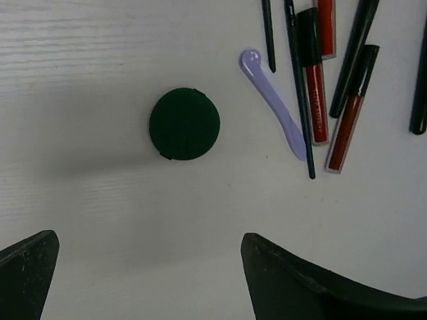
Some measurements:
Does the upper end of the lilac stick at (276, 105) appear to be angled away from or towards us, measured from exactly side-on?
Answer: Towards us
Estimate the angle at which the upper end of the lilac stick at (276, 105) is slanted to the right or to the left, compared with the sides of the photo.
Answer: 31 degrees to the left
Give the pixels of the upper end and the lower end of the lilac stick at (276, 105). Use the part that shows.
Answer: (243, 51) and (307, 159)
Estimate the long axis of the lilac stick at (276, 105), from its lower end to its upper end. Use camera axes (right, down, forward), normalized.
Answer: (-0.55, -0.71, -0.44)
